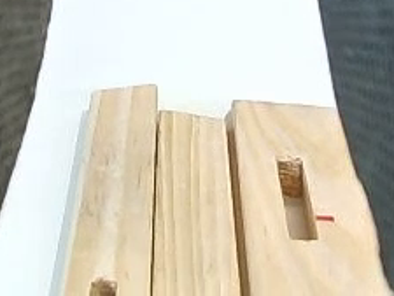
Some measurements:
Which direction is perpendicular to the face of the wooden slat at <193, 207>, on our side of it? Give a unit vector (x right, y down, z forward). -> x=0.06, y=-0.55, z=-0.83
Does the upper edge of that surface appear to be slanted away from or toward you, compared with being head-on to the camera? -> Away
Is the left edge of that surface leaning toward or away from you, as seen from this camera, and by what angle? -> Toward by 4°
